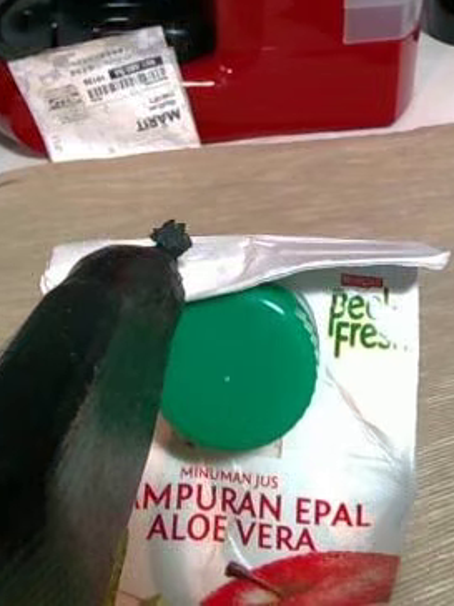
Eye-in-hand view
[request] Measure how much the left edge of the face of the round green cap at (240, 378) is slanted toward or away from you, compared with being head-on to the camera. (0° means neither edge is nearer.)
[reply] Away by 2°
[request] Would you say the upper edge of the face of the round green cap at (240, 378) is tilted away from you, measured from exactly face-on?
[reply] No
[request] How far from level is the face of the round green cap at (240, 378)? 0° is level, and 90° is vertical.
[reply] 60°
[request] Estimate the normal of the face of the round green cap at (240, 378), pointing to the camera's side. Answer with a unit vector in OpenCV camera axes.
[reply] (-0.05, 0.19, -0.98)
